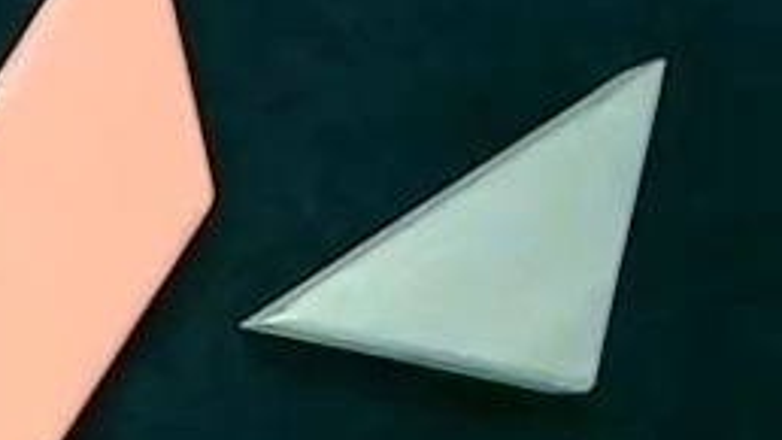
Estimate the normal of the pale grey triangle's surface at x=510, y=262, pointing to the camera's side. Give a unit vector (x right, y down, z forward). [0.37, -0.15, -0.92]
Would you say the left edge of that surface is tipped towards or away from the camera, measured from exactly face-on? towards the camera
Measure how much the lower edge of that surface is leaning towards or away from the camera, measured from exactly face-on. towards the camera by 8 degrees
